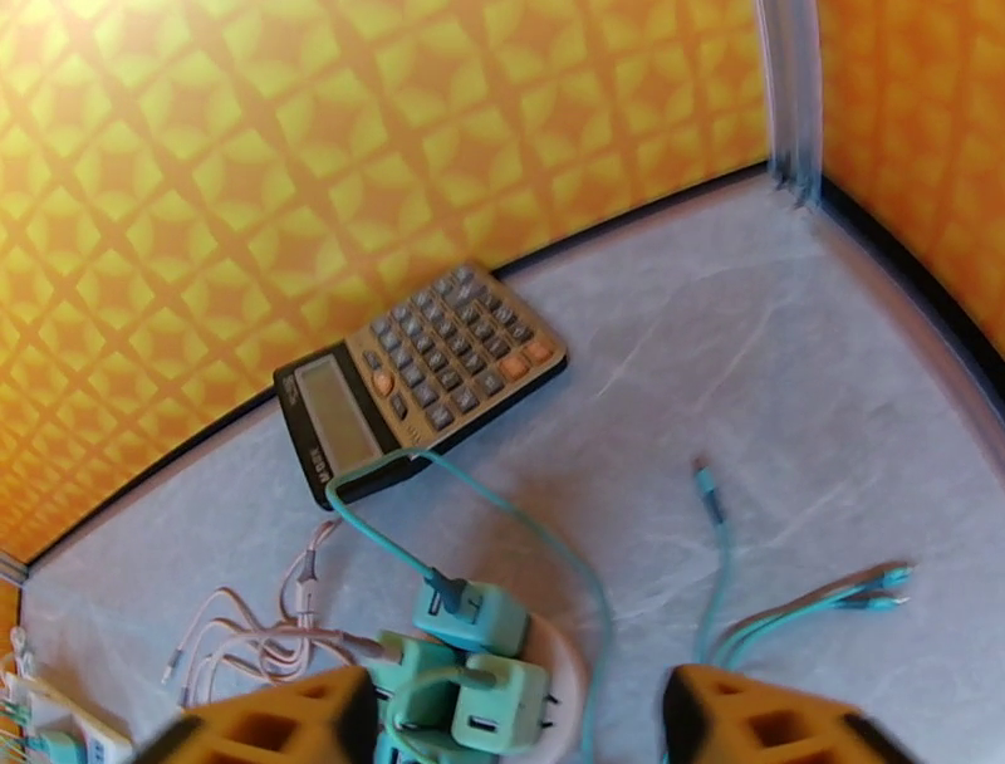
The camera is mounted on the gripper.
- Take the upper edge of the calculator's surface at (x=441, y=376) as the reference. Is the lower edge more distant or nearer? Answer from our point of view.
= nearer
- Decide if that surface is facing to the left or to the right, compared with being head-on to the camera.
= left
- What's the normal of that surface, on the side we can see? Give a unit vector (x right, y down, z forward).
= [-0.26, -0.60, -0.75]
